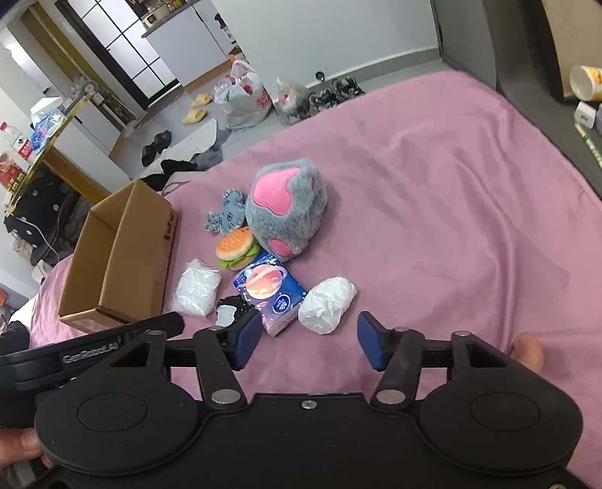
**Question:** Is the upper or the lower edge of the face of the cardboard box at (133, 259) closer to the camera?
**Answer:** lower

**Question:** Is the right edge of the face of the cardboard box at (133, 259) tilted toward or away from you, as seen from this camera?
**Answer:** away

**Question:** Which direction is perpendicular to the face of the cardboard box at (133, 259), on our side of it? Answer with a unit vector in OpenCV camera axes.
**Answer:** [0.90, -0.28, -0.34]

